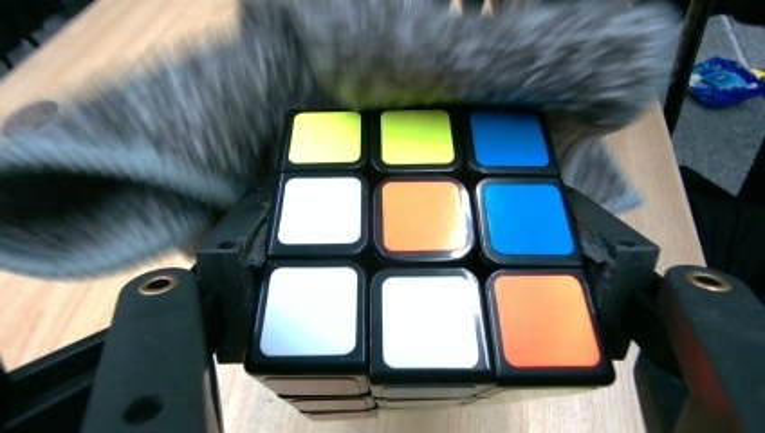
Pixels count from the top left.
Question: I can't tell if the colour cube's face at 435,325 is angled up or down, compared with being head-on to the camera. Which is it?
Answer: up

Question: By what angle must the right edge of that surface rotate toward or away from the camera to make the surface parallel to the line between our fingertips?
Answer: turn it away from the camera by 2°

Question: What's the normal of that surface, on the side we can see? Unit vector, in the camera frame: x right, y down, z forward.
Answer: [-0.04, -0.52, -0.86]

